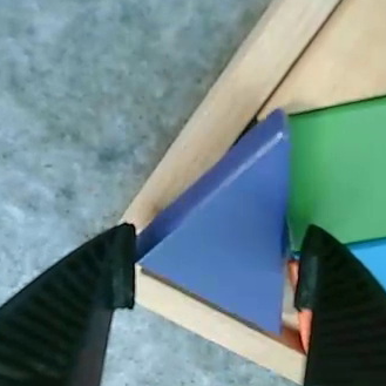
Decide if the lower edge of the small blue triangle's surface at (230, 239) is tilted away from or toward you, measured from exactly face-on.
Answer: away from me
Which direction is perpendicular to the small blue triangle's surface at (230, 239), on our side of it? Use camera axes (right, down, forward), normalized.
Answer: x=0.06, y=0.60, z=-0.80
